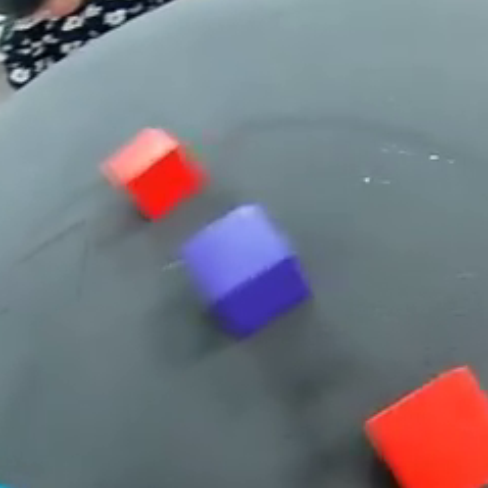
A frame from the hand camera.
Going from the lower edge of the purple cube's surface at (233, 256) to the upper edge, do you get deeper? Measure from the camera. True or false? True
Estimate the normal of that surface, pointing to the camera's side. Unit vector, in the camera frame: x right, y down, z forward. x=-0.35, y=-0.55, z=-0.76
